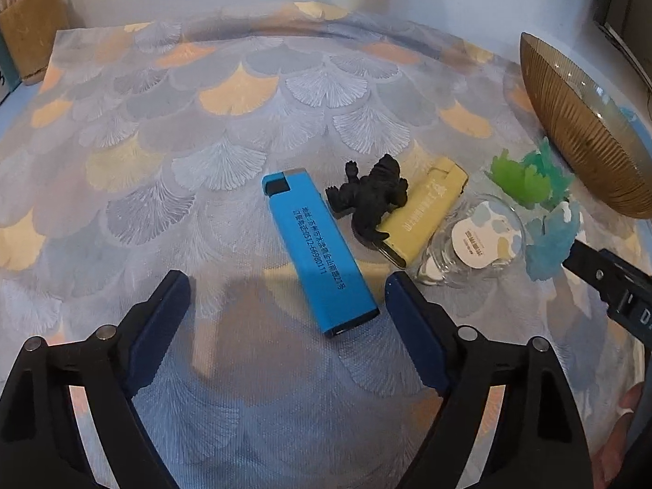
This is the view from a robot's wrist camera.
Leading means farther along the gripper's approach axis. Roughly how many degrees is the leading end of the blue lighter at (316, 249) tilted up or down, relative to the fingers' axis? up by 42°
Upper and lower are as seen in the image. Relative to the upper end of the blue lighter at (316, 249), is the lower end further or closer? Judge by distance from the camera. closer
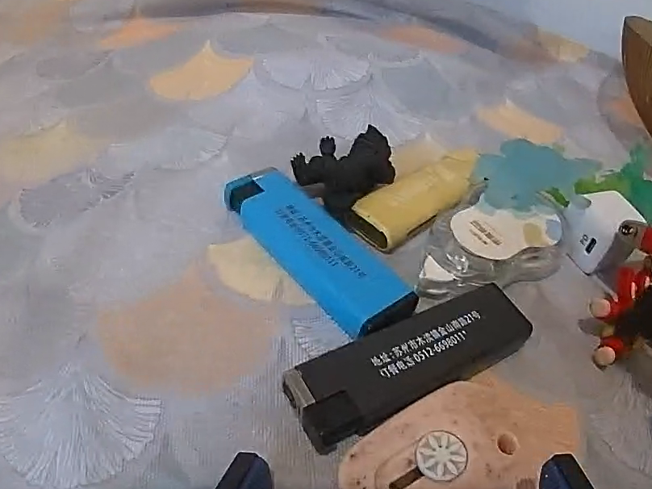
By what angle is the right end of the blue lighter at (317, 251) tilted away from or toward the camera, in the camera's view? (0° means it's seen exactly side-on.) toward the camera by 31°
